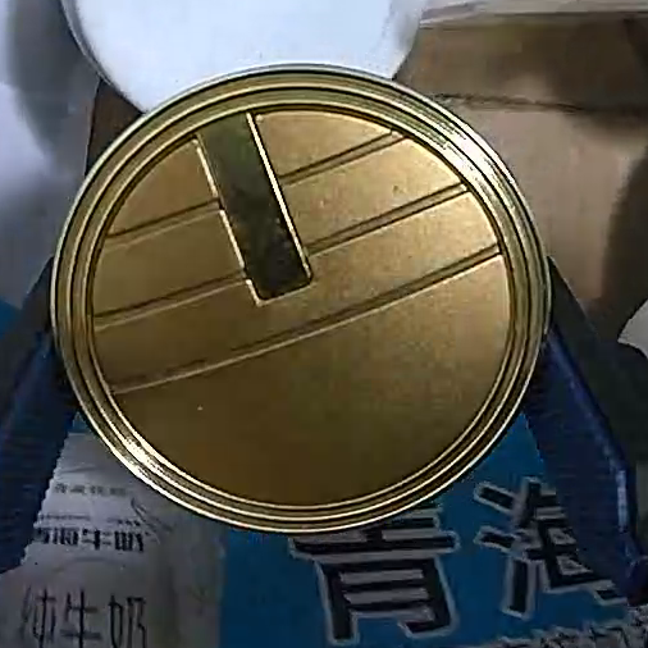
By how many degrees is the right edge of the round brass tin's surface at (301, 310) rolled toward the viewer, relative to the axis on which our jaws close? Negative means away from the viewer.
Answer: -2
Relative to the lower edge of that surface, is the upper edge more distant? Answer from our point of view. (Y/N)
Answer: N
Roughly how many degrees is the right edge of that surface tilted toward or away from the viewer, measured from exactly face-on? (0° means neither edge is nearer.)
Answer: 3 deg away from the viewer
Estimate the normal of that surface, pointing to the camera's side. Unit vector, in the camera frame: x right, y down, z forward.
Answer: (0.09, 0.16, -0.98)
